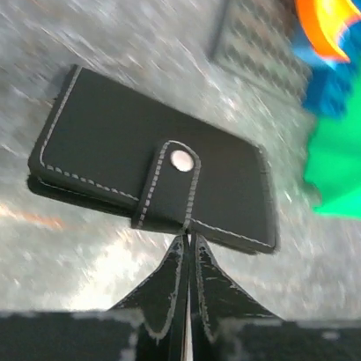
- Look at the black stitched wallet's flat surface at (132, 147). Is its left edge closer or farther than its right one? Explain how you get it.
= Normal (right, down, forward): x=0.44, y=-0.48, z=-0.76
Result: closer
